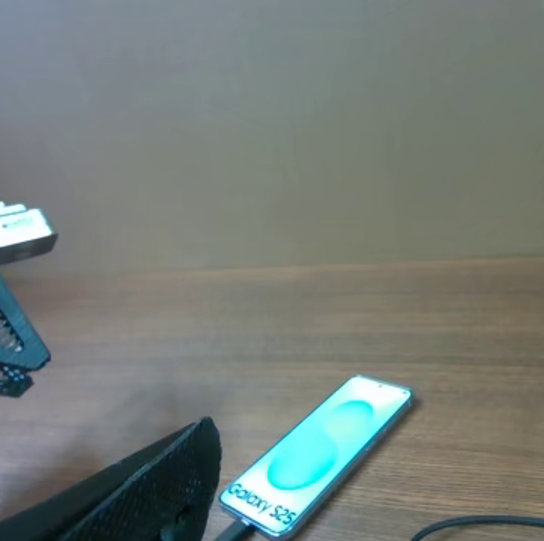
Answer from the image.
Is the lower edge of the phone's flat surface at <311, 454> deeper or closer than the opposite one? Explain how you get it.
Normal (right, down, forward): [-0.28, -0.90, -0.32]
Result: closer
